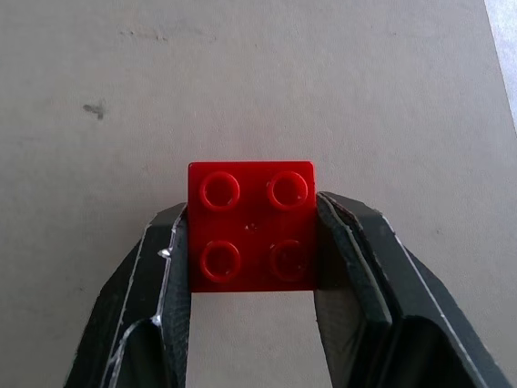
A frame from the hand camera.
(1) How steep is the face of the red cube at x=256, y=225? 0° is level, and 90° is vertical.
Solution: 15°
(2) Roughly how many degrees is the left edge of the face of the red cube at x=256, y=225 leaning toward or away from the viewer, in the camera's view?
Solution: 5° toward the viewer
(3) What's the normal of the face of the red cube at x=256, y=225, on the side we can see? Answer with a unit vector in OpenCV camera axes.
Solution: x=0.09, y=0.06, z=-0.99
